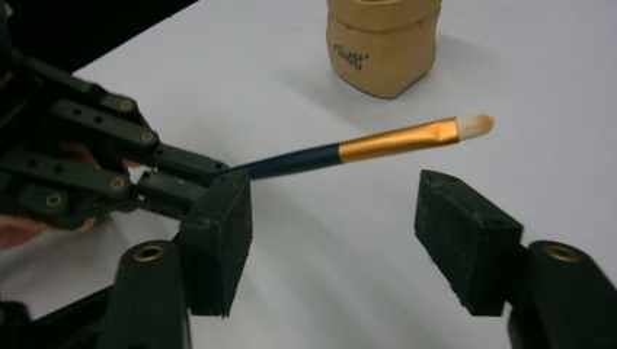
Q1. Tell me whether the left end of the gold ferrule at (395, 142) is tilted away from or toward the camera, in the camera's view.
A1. away

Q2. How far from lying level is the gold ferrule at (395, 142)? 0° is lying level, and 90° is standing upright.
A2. 16°

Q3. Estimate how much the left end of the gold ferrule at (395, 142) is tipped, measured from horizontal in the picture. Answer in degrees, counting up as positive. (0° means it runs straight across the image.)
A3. -11

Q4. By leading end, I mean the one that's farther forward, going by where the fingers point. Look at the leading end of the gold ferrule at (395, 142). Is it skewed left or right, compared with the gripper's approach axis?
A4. left

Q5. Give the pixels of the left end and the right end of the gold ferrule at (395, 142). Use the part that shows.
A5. (339, 153) and (457, 130)

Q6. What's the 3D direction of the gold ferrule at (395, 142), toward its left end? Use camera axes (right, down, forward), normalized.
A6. (-0.87, 0.15, 0.47)

